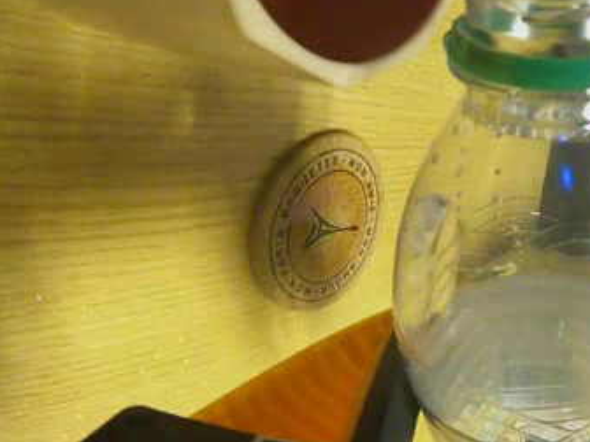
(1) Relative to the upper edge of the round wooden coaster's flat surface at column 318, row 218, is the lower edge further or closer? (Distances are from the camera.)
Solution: further
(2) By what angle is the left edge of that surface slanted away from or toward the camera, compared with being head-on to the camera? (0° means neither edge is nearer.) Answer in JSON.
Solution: {"direction": "toward", "degrees": 54}
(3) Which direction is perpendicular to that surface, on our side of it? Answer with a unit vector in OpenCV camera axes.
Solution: (0.77, 0.19, -0.61)
